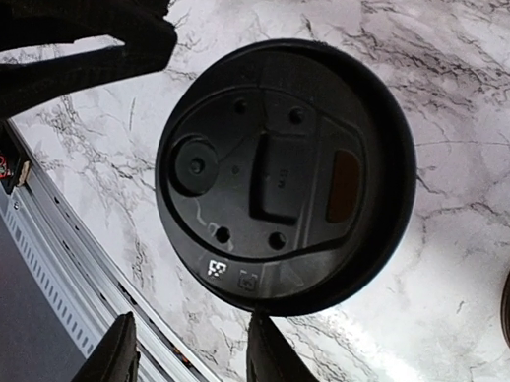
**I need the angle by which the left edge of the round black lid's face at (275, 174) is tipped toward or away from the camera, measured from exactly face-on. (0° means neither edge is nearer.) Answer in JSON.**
{"direction": "away", "degrees": 20}

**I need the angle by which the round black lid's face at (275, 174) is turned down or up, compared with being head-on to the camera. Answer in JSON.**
{"direction": "up", "degrees": 4}

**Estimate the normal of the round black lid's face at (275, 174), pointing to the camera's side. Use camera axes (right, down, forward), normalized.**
x=-0.39, y=-0.03, z=-0.92

